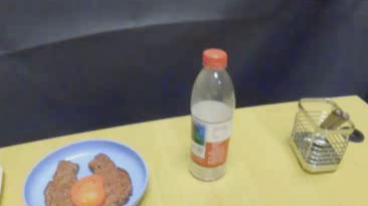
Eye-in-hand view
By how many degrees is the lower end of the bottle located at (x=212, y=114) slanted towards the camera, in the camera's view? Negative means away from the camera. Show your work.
Ends: lower (x=205, y=180); upper (x=214, y=48)
Axis, upper to lower (right, down, forward): x=-0.02, y=0.92, z=0.38
Result: -26
